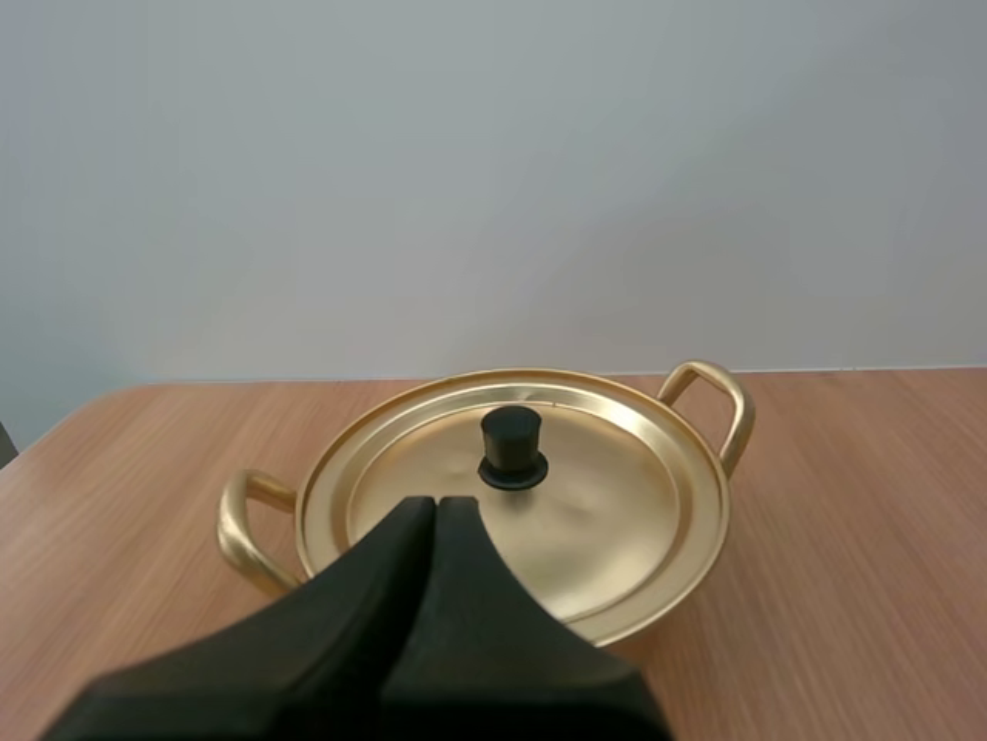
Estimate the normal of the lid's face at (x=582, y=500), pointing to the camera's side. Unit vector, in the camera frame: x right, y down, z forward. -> (-0.13, -0.89, -0.43)
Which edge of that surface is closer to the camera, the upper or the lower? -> Lower.
